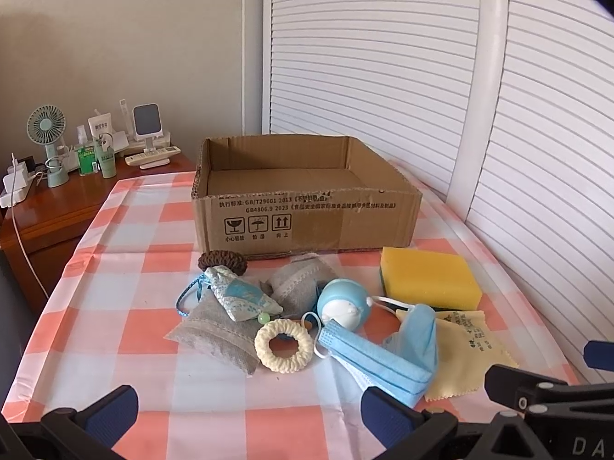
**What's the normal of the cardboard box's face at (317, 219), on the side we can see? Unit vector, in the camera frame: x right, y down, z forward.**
[0.23, 0.52, -0.82]

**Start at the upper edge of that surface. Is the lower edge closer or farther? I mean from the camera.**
Farther.

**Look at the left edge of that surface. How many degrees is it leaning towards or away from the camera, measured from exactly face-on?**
Towards by 17 deg.

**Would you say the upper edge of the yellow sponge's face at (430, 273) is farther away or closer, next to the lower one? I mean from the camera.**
Farther away.

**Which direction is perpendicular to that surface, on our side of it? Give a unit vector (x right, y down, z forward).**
[0.03, -0.85, -0.52]

